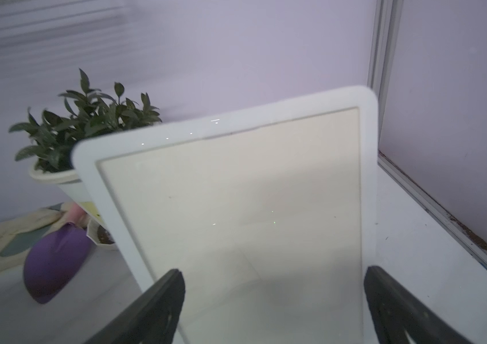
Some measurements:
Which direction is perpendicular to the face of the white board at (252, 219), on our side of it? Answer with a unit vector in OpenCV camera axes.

(-0.02, 0.35, -0.94)

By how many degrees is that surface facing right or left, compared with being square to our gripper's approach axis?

Right by 7°.

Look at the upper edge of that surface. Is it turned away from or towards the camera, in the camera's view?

Towards the camera.

